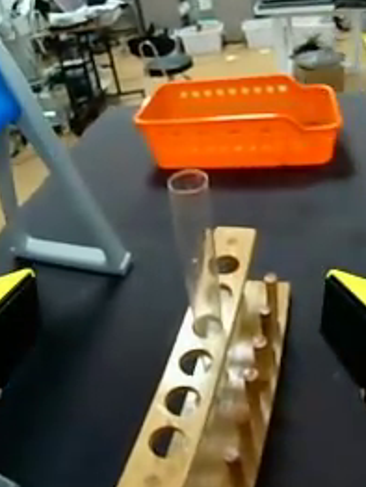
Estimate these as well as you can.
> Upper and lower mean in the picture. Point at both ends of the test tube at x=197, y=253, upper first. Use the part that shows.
x=183, y=170 and x=211, y=335
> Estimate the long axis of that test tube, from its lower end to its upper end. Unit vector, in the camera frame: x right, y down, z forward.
(-0.14, -0.72, -0.68)
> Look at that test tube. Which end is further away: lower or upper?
lower
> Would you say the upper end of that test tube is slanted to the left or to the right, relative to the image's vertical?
left
